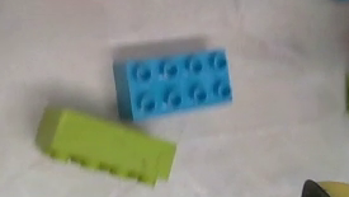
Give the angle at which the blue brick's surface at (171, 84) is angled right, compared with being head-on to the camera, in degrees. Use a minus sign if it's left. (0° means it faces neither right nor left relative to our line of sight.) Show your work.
Normal (right, down, forward): x=0.45, y=-0.04, z=-0.89
Result: 27
